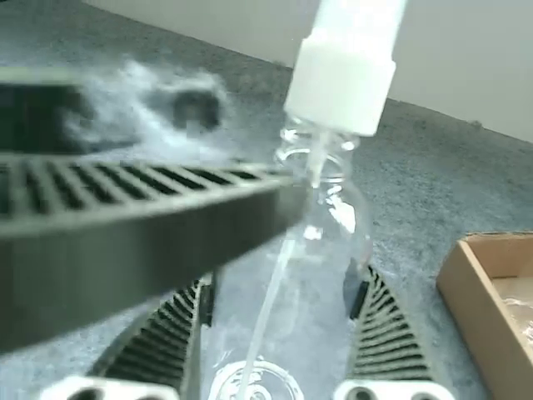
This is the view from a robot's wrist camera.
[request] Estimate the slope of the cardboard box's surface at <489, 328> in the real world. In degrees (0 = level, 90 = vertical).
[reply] 90°
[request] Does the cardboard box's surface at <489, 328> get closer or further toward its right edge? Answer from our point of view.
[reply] closer
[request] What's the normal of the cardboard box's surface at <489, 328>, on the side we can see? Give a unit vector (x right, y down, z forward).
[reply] (-0.99, -0.01, -0.11)
